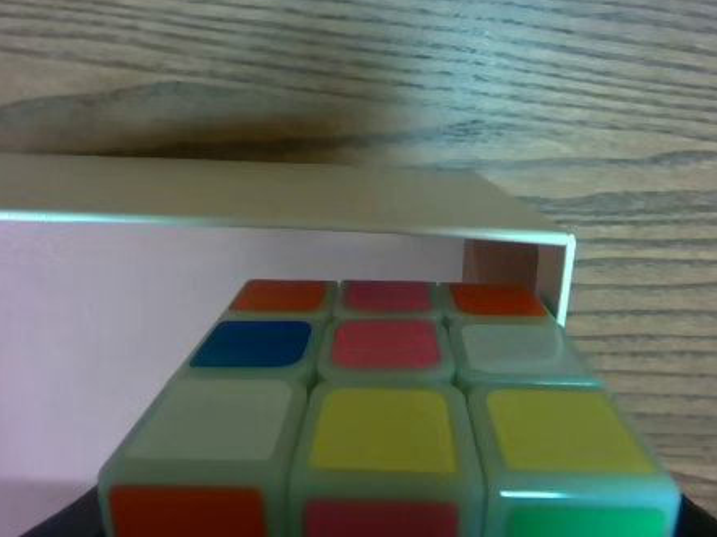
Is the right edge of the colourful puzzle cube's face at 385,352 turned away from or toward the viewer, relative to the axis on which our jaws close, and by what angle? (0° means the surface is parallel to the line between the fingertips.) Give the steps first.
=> Normal (right, down, forward): x=0.02, y=-0.93, z=-0.37
Line between the fingertips: x=1.00, y=0.01, z=-0.05
Result: 2° away.
